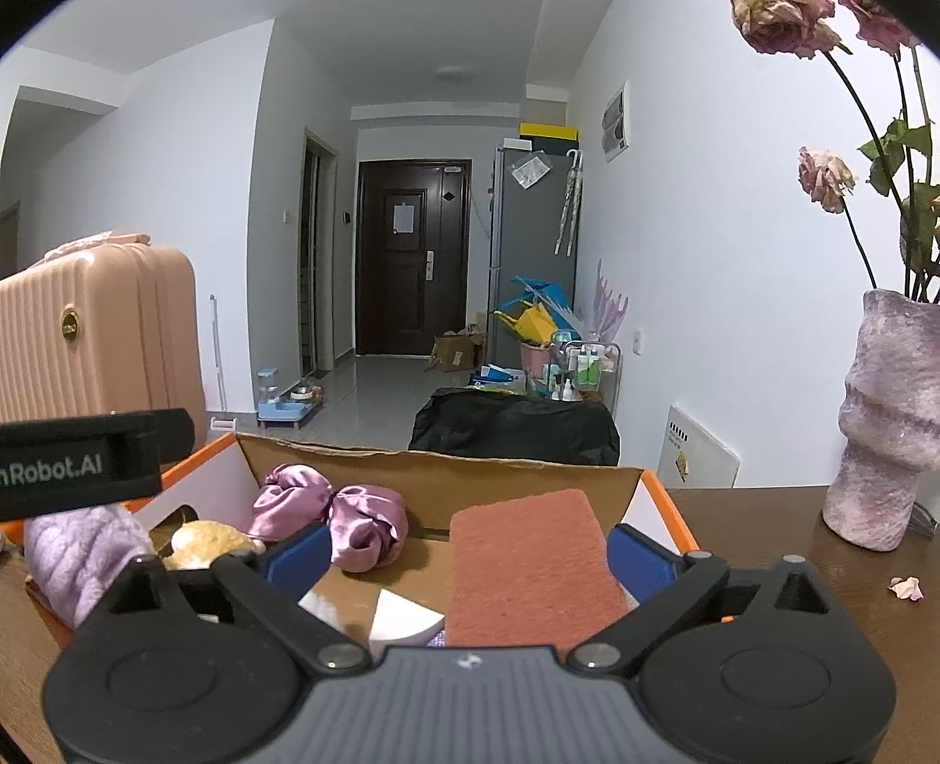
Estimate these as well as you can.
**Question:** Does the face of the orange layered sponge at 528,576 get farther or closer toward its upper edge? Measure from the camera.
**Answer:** farther

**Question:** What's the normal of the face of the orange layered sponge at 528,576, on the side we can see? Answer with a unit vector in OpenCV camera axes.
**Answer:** x=-0.21, y=-0.92, z=-0.32

